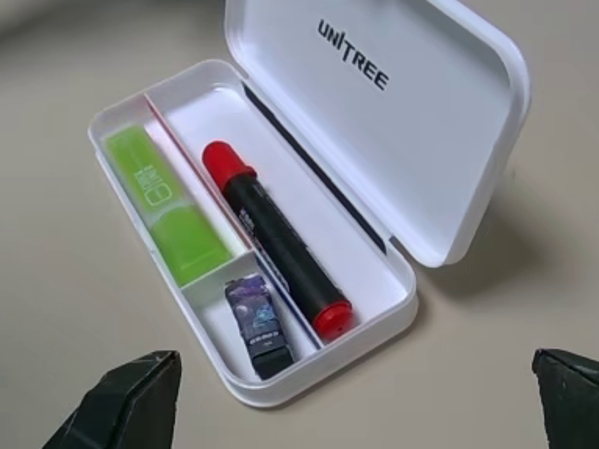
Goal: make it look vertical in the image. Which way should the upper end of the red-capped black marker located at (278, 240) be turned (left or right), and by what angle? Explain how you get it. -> Ends: upper (211, 143); lower (342, 333)
Result: Turn it right by 34°.
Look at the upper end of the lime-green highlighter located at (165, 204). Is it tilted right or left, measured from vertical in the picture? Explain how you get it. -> Ends: upper (121, 130); lower (205, 274)
Result: Left.
